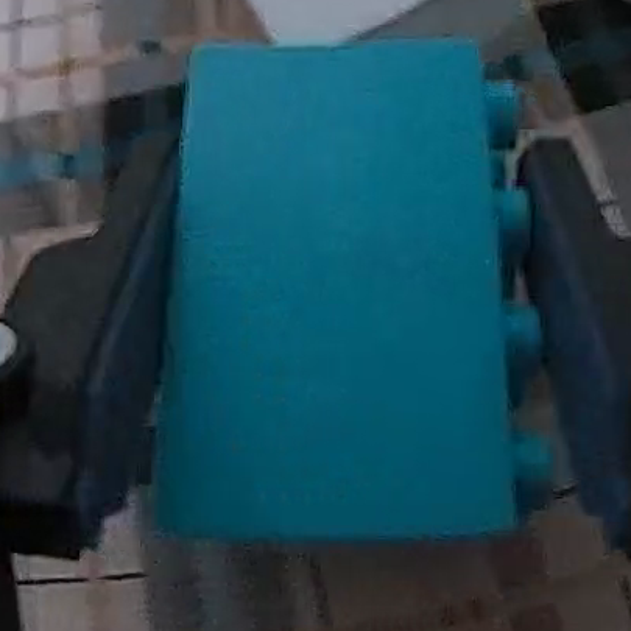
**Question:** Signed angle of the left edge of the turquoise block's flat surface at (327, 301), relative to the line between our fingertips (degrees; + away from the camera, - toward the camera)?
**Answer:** 2

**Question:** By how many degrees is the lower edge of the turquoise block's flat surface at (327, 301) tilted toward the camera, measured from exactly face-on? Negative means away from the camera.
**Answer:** 18

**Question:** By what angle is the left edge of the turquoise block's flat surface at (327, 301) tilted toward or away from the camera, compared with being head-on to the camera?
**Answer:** 2° away

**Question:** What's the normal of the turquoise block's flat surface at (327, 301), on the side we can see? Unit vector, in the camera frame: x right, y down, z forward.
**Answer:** [-0.05, -0.29, -0.96]

